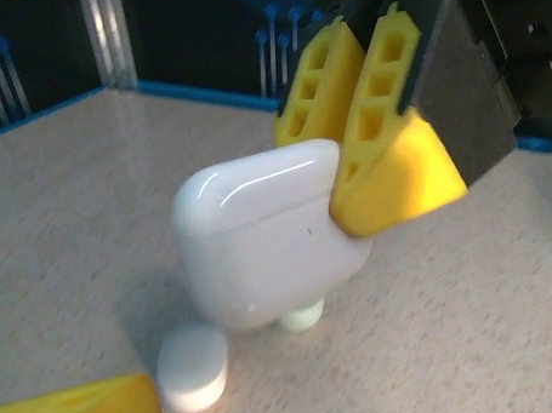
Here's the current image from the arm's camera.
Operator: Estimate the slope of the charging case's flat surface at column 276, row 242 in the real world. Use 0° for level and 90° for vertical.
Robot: 68 deg
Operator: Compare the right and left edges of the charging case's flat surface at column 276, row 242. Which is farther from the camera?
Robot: Right
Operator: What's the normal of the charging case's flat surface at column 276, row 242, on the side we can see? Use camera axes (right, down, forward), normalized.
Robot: x=0.54, y=0.05, z=-0.84
